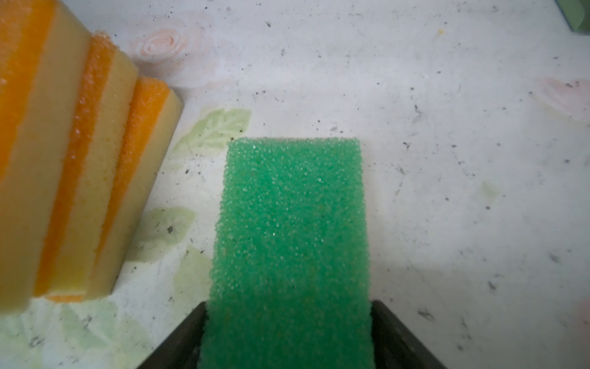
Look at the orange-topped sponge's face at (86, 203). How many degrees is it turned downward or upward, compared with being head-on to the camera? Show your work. Normal (right, down, forward): [1.00, -0.08, -0.05]
Result: up by 5°
